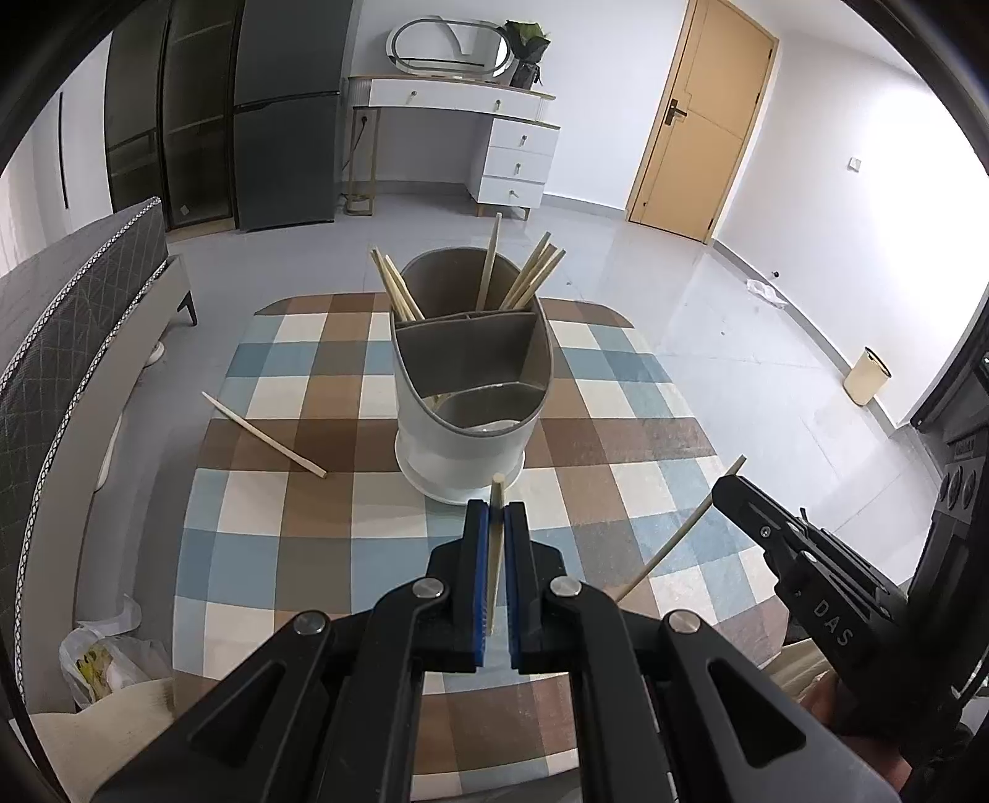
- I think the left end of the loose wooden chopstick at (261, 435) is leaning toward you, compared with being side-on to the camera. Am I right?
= No
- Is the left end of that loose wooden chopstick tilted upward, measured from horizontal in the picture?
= Yes
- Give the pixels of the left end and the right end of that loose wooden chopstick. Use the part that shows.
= (200, 392) and (325, 475)
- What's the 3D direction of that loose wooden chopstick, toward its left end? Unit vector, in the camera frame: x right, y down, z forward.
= x=-0.91, y=-0.39, z=0.14
